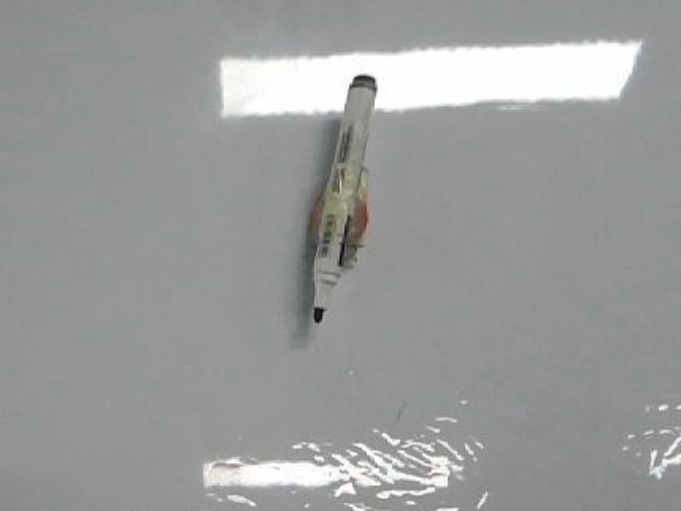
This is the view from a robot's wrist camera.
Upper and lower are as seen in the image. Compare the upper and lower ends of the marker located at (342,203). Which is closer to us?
the lower end
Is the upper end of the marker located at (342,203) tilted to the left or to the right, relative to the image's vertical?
to the right
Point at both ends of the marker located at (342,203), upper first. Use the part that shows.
(365,75) and (321,323)
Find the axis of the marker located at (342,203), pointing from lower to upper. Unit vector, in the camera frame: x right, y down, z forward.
x=0.15, y=-0.93, z=0.32
